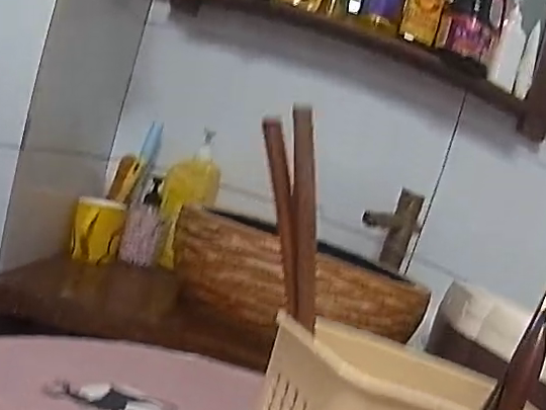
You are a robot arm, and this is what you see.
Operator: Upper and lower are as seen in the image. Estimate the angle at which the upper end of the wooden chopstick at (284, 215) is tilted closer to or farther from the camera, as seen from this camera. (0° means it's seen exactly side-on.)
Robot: Farther by 3°
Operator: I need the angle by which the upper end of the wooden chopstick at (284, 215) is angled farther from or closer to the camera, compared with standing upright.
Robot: Farther by 5°
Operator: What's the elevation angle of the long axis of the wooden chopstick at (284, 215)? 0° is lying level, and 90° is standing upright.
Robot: 67°
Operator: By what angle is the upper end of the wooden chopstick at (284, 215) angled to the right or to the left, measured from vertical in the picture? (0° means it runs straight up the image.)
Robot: Left by 7°
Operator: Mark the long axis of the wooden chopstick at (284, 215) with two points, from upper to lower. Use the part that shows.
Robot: (271, 116) and (294, 315)
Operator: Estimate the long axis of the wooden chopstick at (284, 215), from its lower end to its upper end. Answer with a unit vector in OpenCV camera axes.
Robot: [-0.08, -0.99, 0.07]
